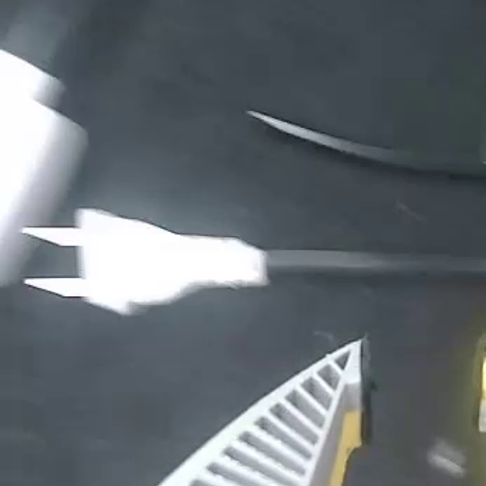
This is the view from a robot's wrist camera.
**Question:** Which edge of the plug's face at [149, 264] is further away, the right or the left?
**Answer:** left

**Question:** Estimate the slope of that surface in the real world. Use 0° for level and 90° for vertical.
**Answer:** 2°

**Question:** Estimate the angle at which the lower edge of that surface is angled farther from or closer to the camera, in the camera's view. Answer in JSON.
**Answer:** {"direction": "closer", "degrees": 5}

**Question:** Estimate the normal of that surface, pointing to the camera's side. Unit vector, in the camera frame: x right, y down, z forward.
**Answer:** x=-0.29, y=-0.11, z=-0.95

